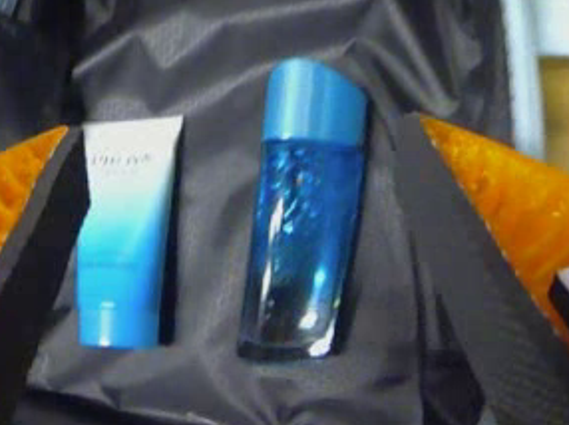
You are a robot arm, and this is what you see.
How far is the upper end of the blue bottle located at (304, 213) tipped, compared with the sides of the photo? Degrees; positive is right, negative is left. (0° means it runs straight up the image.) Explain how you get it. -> Ends: upper (320, 61); lower (282, 361)
Result: 7
